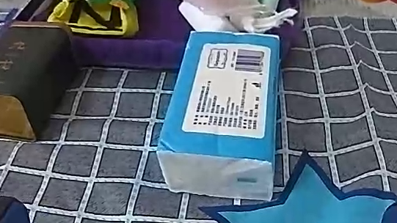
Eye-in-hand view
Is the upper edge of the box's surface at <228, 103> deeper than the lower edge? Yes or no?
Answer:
Yes.
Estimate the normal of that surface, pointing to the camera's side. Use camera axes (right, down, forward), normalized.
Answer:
[-0.05, -0.69, -0.72]
